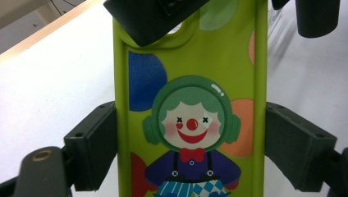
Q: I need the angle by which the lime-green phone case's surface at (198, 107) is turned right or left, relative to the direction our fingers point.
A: 0 deg
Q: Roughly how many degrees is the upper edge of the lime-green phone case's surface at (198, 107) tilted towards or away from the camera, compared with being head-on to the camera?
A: 6 deg towards
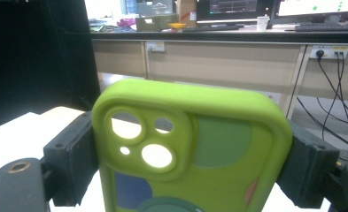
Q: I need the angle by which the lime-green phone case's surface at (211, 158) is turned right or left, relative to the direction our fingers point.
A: 9 deg left
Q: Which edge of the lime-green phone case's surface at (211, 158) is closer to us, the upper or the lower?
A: upper
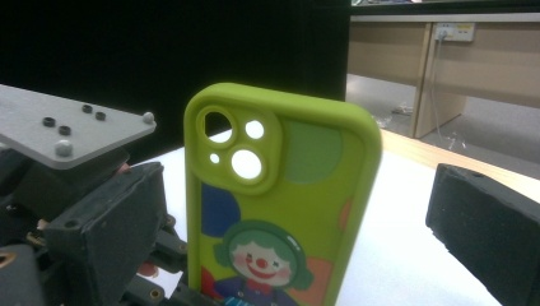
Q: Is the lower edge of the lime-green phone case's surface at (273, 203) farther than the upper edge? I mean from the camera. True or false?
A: true
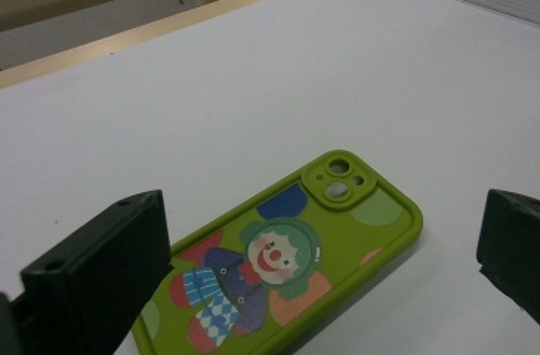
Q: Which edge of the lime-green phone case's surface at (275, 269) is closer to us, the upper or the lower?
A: lower
